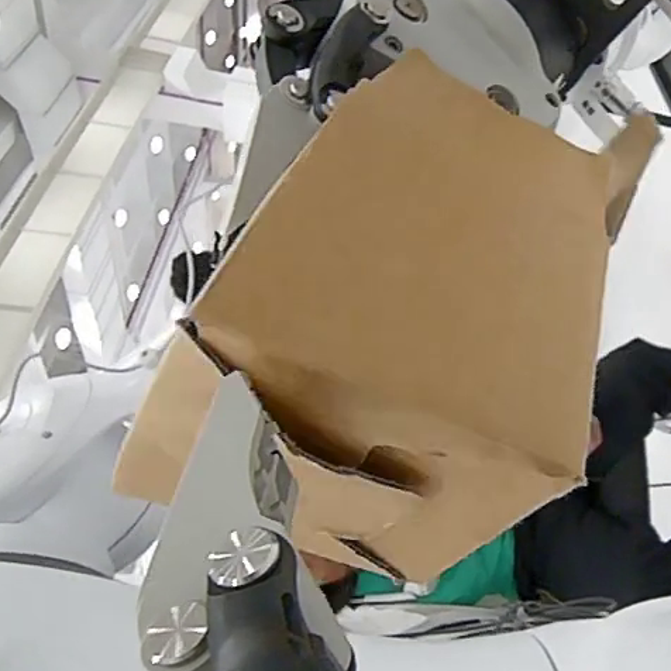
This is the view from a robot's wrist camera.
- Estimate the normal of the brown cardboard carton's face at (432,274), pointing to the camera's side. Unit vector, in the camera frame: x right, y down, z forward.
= x=0.13, y=-0.53, z=-0.84
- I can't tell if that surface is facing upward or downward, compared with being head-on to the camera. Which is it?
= upward
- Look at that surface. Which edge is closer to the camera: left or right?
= the left edge
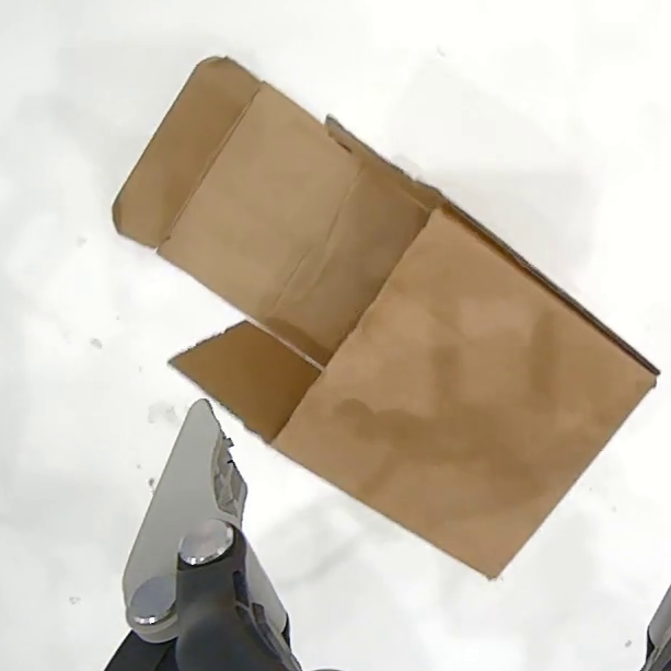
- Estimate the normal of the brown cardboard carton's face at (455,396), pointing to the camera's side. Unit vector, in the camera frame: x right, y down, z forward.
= x=-0.18, y=0.17, z=-0.97
